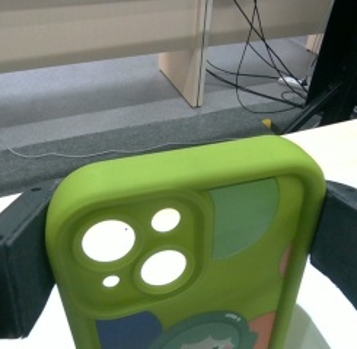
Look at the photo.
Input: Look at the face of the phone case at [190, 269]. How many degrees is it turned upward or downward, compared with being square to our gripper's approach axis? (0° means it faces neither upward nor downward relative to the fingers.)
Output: 7° down.
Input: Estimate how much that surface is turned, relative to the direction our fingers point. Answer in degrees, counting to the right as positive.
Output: 11
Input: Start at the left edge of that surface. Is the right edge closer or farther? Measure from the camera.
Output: Farther.
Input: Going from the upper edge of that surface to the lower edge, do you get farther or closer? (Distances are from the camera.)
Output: Farther.
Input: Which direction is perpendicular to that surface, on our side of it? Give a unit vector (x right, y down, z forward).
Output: [0.24, 0.42, -0.88]
